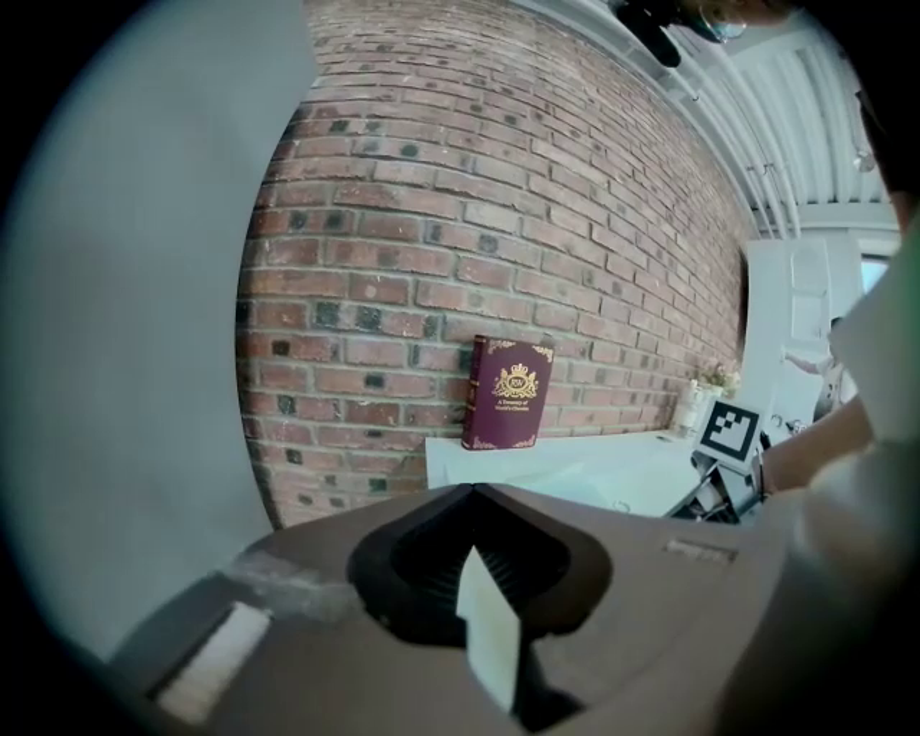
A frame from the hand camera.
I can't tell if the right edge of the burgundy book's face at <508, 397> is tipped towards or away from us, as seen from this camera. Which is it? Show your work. Normal (right, down, forward): x=0.25, y=0.17, z=-0.95
Result: away
